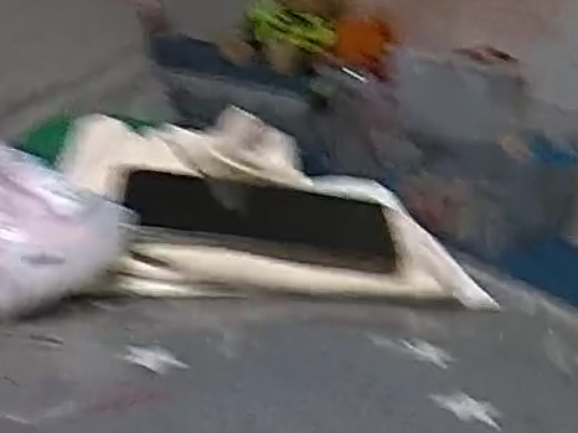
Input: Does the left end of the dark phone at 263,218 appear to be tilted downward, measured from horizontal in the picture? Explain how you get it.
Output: Ends: left 122,198; right 401,245
Result: No.
